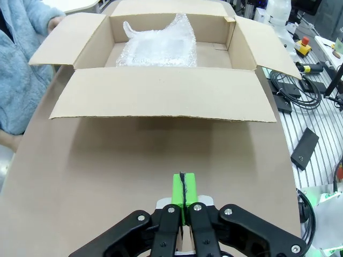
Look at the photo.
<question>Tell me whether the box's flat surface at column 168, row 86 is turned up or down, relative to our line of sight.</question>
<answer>Up.</answer>
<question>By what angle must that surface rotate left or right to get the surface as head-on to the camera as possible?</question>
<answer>Turn it right by 1°.</answer>
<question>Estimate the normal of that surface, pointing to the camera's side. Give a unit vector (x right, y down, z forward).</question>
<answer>(0.00, -0.58, -0.81)</answer>
